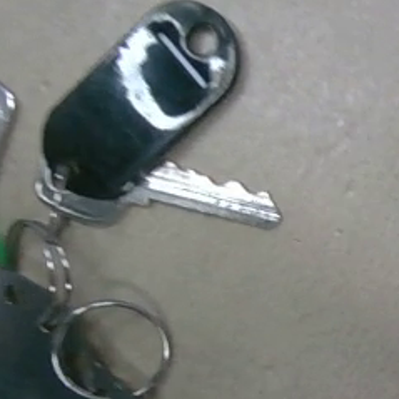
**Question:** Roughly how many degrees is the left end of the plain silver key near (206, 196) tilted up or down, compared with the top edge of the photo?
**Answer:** 14° up

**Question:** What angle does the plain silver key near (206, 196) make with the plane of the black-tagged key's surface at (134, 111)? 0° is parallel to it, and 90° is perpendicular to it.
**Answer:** 0°

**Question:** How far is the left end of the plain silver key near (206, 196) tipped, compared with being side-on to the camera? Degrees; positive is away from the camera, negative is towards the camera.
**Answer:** 24

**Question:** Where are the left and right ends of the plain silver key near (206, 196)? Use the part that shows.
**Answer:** (124, 175) and (282, 214)

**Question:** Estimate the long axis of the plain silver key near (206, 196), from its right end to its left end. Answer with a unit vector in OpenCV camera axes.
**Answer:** [-0.89, -0.21, 0.41]

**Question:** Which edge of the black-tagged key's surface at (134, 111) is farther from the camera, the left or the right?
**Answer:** the left edge

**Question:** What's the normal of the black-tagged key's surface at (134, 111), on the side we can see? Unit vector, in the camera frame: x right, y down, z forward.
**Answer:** [-0.41, -0.05, -0.91]

